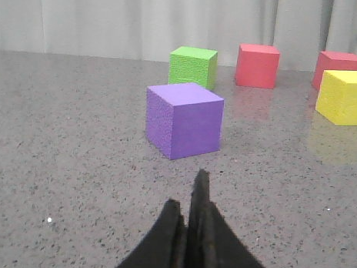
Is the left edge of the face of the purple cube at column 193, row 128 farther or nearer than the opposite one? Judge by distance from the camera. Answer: nearer
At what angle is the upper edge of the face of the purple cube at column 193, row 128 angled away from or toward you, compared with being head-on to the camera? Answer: toward by 27°
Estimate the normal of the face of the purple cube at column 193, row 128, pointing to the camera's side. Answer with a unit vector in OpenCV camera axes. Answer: x=0.47, y=0.40, z=-0.79
